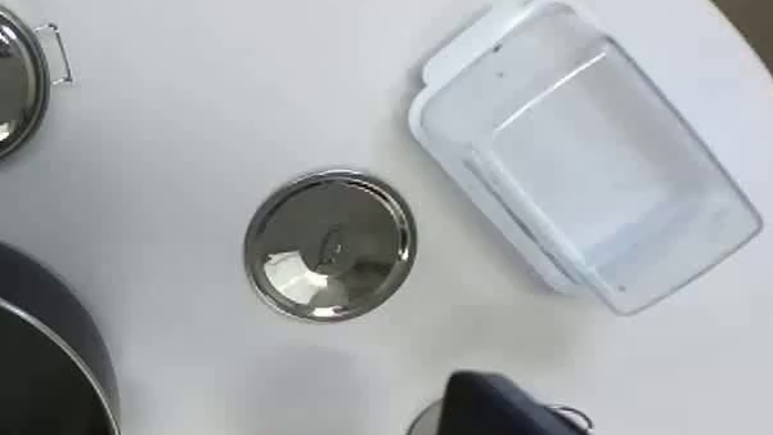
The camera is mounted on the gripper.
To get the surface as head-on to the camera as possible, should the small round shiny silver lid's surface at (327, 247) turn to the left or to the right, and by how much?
Turn it 11° left
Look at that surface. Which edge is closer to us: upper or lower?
Upper
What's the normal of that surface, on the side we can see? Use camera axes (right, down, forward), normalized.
(0.22, 0.35, -0.91)
